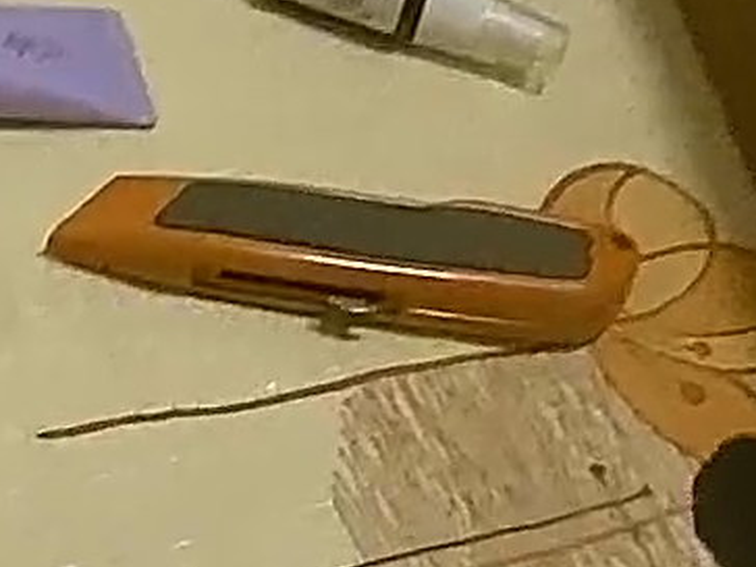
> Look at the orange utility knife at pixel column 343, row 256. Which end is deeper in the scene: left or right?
Right.
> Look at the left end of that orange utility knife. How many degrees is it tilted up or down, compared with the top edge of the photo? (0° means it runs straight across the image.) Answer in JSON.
{"direction": "up", "degrees": 8}
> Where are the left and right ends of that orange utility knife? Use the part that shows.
column 50, row 214 and column 633, row 298
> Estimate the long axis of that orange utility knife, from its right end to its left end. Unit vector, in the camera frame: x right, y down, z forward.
(-0.97, -0.14, -0.18)
